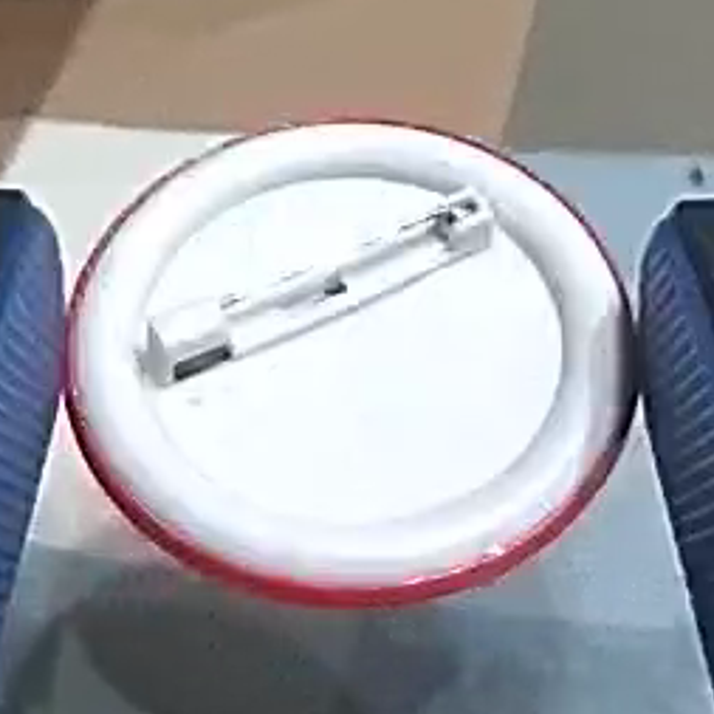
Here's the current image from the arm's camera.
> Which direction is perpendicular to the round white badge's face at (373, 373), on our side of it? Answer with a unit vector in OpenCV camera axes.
[-0.04, -0.47, -0.88]
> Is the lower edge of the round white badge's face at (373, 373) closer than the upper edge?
yes
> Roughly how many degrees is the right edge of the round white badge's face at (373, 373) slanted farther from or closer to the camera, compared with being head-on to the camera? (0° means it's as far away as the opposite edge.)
2° closer
